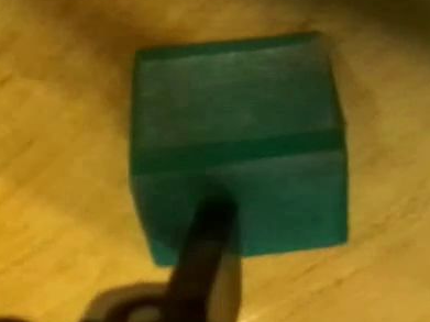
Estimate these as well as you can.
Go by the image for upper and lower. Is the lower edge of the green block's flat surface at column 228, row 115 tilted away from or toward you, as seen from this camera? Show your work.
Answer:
Normal (right, down, forward): [-0.17, -0.67, -0.72]
Result: Toward.
